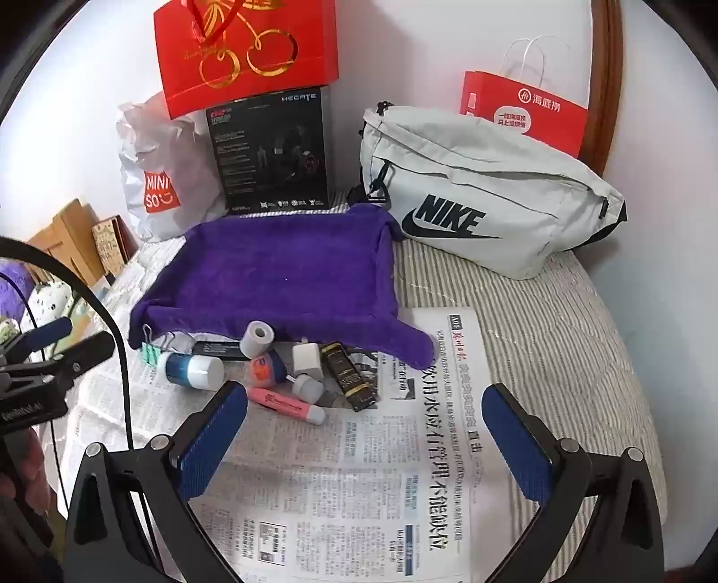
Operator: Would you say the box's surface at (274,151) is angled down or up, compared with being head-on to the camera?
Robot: down
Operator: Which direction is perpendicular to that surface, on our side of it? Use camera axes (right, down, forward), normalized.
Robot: (-0.04, 0.72, -0.69)
